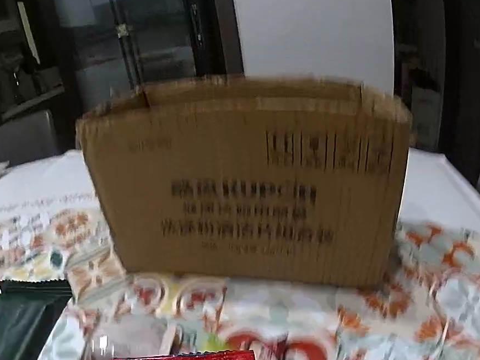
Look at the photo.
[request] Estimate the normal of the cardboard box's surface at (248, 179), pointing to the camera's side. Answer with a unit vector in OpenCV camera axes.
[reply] (-0.14, 0.45, -0.88)
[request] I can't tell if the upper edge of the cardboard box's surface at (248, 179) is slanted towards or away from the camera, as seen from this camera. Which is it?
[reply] Towards
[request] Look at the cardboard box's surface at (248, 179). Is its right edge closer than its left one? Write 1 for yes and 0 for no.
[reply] 1
